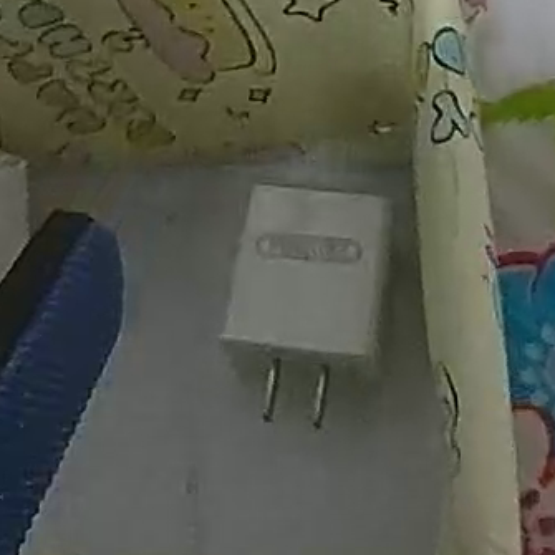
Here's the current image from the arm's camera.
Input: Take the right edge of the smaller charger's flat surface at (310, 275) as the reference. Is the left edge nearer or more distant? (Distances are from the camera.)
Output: More distant.
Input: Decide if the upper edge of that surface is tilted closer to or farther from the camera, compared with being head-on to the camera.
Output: Farther from the camera.
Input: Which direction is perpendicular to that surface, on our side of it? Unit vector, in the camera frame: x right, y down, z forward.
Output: (-0.21, -0.38, -0.90)
